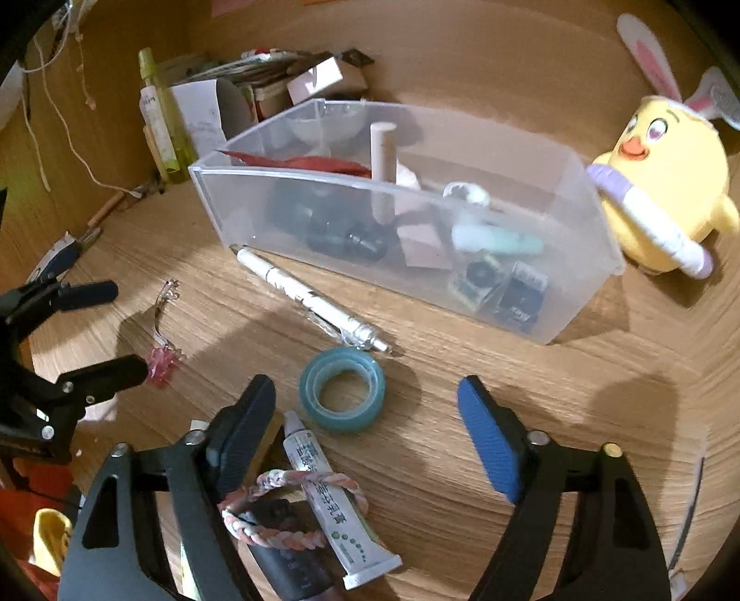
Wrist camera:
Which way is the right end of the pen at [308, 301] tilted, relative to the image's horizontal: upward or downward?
Downward

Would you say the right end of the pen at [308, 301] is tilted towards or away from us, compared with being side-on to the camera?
Towards us

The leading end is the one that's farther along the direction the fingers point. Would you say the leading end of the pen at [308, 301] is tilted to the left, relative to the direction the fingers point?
Yes

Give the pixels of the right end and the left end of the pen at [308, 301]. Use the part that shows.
[387, 356] and [231, 244]

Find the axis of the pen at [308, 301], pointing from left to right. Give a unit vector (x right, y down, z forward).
[0.78, 0.49, -0.38]

